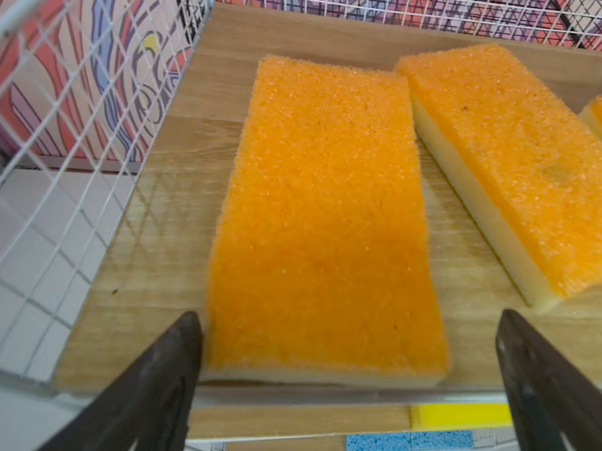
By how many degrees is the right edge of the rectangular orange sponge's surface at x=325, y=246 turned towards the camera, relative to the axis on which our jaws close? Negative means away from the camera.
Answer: -9
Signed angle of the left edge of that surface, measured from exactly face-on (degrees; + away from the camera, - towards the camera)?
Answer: -6
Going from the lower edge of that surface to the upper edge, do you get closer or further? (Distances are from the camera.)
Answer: further
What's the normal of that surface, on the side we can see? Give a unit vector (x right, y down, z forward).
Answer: [0.05, -0.44, -0.90]
